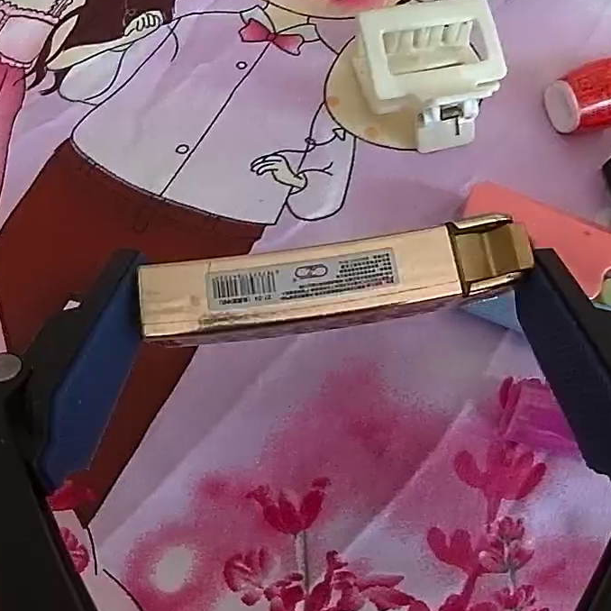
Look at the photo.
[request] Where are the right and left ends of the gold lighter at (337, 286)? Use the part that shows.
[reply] (531, 245) and (140, 312)
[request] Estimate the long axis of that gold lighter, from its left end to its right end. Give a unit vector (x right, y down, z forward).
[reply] (0.99, -0.16, 0.00)
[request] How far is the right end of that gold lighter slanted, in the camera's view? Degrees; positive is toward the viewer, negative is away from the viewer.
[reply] -4
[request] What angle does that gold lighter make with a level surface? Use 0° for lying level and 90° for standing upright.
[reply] 4 degrees
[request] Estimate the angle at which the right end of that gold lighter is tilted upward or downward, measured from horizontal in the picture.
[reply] upward by 10 degrees
